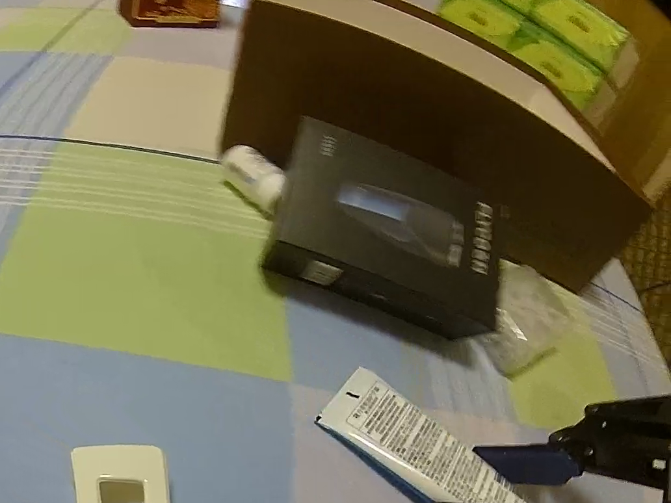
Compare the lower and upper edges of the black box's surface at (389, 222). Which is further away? upper
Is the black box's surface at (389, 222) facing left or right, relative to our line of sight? right
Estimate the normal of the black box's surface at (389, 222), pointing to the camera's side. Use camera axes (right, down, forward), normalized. (0.29, -0.34, -0.89)
